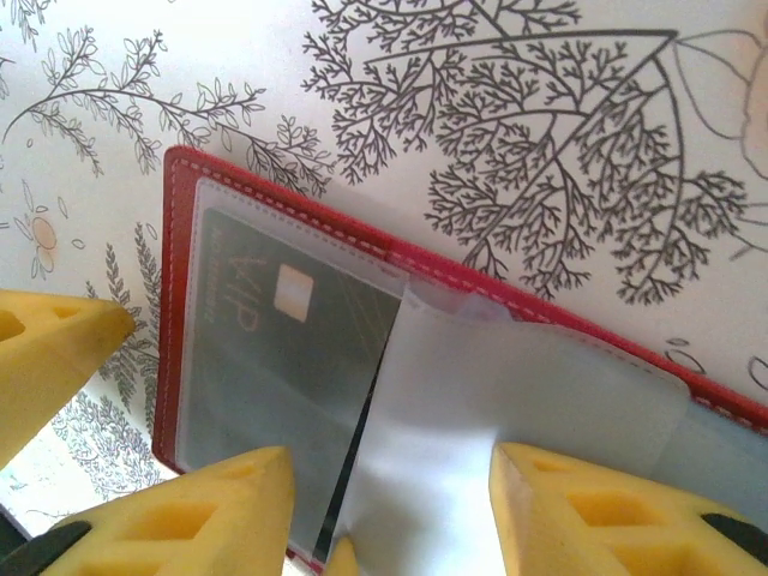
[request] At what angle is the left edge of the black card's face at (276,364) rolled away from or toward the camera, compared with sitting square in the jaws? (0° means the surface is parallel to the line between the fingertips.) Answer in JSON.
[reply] {"direction": "away", "degrees": 30}
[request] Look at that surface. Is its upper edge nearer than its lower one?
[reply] yes
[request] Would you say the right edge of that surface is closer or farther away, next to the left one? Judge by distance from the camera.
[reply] closer
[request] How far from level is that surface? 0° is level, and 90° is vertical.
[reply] 1°
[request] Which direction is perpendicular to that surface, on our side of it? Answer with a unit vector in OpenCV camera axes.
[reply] [-0.49, 0.28, -0.82]
